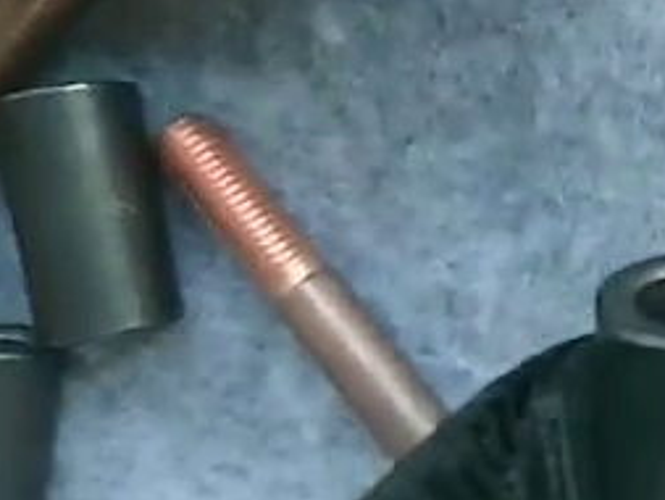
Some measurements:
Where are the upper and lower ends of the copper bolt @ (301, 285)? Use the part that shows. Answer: (171, 123) and (424, 438)
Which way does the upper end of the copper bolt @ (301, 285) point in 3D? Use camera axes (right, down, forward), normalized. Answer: x=-0.59, y=-0.78, z=0.22
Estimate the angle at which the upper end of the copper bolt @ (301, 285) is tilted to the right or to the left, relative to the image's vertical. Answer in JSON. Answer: {"direction": "left", "degrees": 39}
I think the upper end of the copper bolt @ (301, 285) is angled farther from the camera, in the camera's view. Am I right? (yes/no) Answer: Yes.
